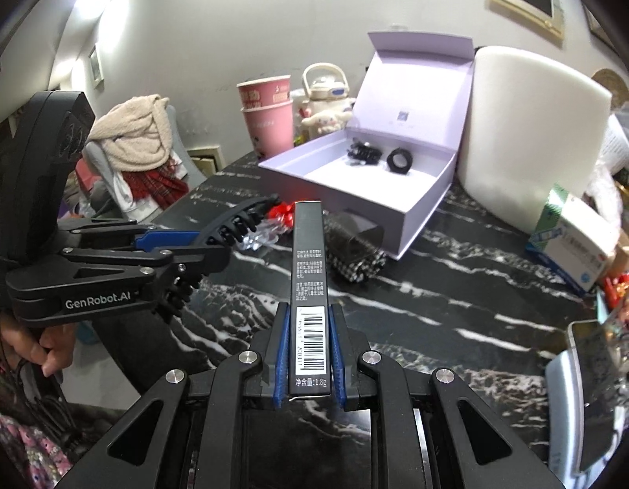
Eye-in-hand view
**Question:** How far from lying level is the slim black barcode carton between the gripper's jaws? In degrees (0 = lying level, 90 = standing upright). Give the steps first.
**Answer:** Ends: lower <309, 396>; upper <308, 201>
Axis, upper to lower (right, down, forward): x=0.02, y=0.75, z=-0.66
Up: x=-0.09, y=-0.75, z=-0.66
Result: 7°

